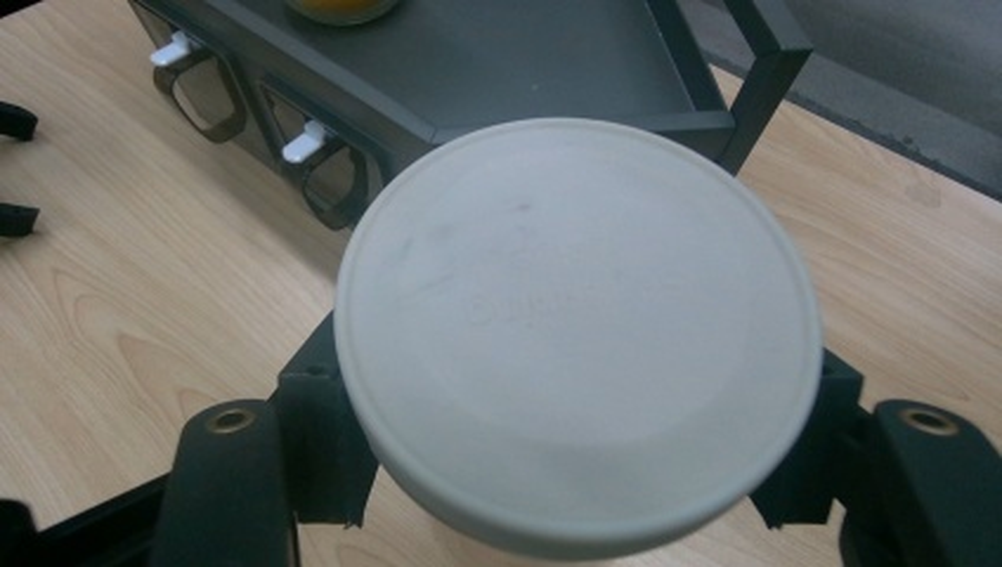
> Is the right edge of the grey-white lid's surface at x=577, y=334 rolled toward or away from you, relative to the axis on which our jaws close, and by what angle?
0°
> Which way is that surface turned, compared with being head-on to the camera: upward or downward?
up
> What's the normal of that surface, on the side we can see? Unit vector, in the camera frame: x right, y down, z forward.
(0.00, -0.51, -0.86)
